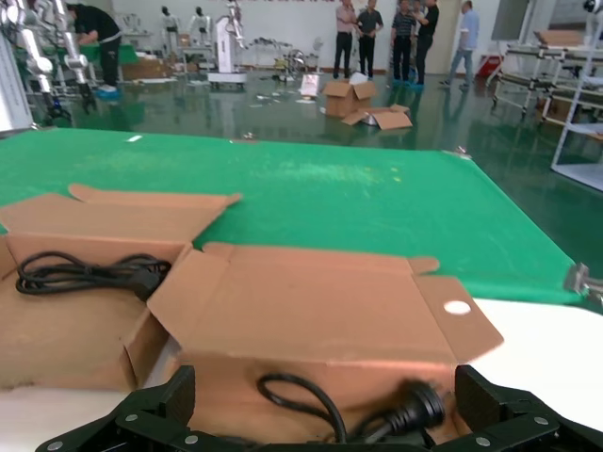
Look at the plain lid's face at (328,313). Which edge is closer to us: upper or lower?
lower
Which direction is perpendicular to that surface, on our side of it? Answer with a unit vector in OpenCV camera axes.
x=0.05, y=-0.93, z=-0.36
